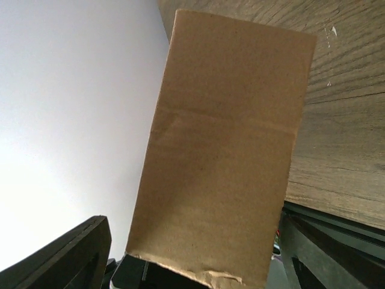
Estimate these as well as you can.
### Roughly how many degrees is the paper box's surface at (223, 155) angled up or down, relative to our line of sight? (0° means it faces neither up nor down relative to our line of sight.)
down by 5°

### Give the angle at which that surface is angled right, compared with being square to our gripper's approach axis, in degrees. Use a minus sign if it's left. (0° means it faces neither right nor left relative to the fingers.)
-2

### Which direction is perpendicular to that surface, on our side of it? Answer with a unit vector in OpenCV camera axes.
(-0.05, 0.05, -1.00)

